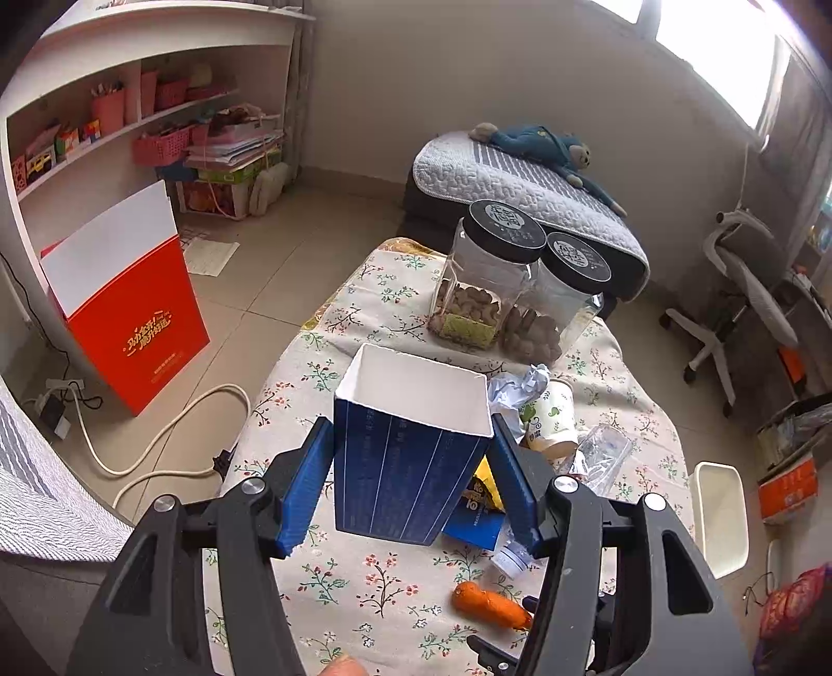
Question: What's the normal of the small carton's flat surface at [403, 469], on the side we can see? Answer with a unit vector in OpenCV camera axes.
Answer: x=-0.07, y=0.46, z=-0.89

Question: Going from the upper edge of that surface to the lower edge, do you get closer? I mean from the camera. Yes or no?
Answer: no

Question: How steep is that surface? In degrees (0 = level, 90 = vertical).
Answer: 70°

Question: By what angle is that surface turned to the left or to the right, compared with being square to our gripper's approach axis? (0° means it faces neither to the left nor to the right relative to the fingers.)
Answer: left by 5°

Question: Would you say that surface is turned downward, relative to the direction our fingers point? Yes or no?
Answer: yes

